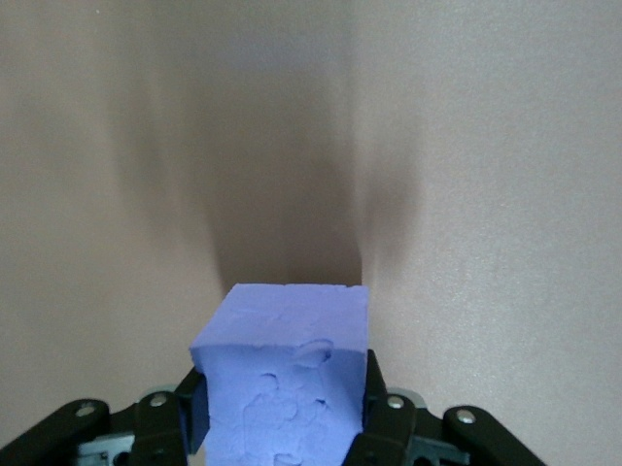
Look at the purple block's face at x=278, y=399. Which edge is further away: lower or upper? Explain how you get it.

Normal (right, down, forward): x=-0.10, y=0.20, z=-0.98
Result: lower

